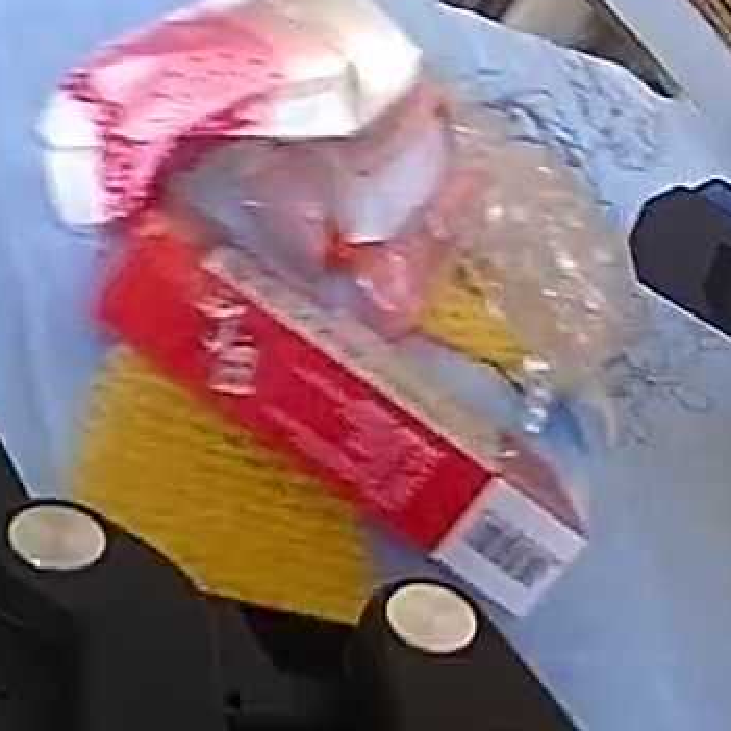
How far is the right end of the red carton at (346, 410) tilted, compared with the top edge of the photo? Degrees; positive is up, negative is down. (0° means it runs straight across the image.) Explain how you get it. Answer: Ends: right (570, 566); left (115, 252)
Result: -35
